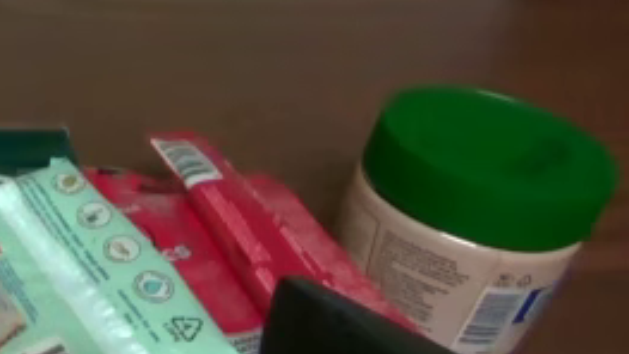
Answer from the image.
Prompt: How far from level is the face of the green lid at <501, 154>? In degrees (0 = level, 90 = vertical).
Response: 2°

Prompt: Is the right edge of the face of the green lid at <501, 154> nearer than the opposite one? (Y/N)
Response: N

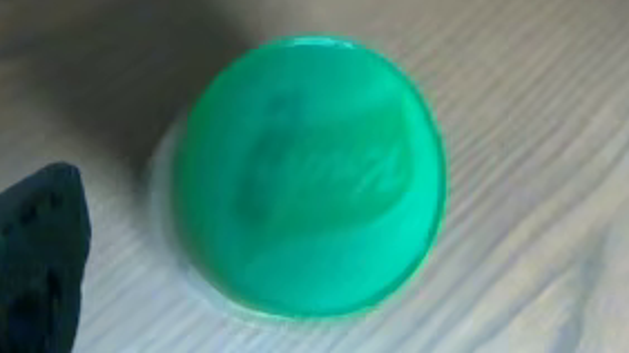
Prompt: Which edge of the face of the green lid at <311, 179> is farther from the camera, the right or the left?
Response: right

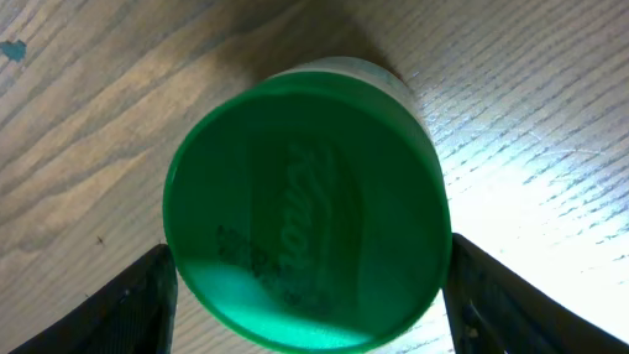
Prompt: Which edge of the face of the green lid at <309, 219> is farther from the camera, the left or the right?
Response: left

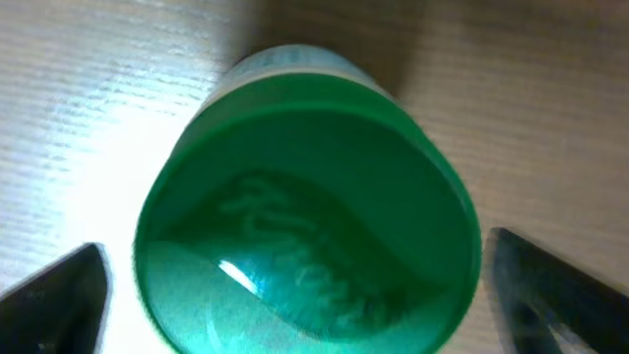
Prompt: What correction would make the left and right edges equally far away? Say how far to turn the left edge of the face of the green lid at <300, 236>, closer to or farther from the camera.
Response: turn it farther from the camera by 2°

